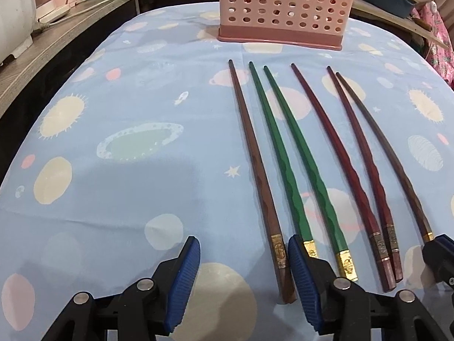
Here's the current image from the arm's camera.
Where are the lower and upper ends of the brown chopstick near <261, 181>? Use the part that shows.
<289, 303> and <229, 60>
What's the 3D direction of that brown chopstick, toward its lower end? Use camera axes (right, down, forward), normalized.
x=0.13, y=0.81, z=-0.57
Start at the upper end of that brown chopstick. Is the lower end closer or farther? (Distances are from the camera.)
Closer.
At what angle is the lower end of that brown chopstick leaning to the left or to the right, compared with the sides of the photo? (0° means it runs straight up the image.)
14° right.
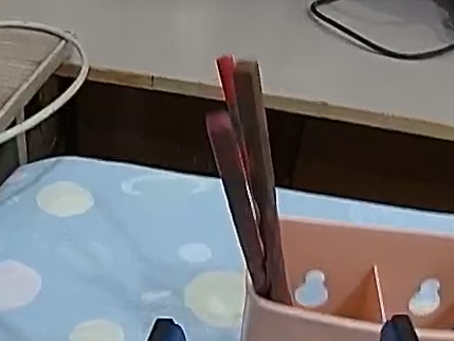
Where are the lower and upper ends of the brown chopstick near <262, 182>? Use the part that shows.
<281, 305> and <243, 60>
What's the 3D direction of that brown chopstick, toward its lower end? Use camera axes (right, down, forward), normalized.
x=0.15, y=0.80, z=0.58
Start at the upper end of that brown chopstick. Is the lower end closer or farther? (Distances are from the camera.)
Farther.
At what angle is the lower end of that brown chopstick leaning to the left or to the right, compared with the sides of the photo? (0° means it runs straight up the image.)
9° right.
